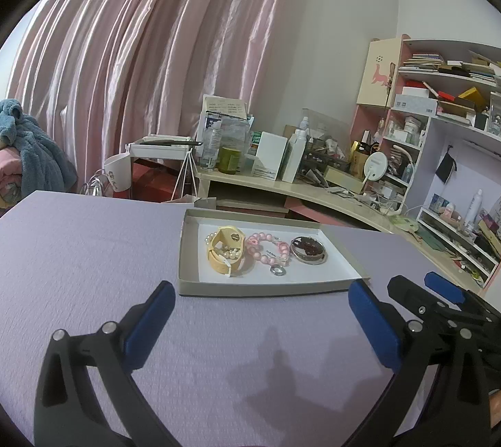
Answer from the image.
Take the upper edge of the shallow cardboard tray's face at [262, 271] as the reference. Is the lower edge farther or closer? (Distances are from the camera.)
closer
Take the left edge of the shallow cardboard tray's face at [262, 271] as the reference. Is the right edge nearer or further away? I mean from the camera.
further away
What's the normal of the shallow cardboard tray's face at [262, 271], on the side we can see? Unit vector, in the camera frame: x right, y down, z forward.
x=0.22, y=-0.86, z=-0.46
